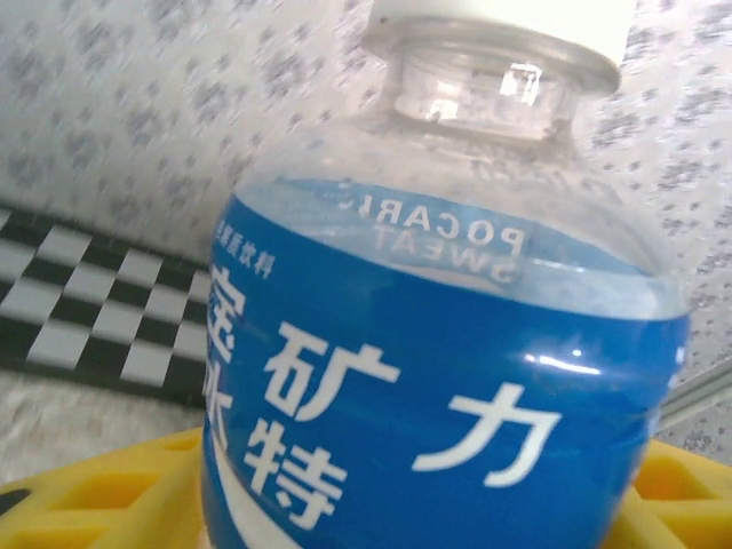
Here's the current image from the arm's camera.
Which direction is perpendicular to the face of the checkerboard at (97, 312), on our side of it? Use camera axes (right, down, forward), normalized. x=0.48, y=-0.63, z=-0.61
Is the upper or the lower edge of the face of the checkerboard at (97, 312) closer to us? lower
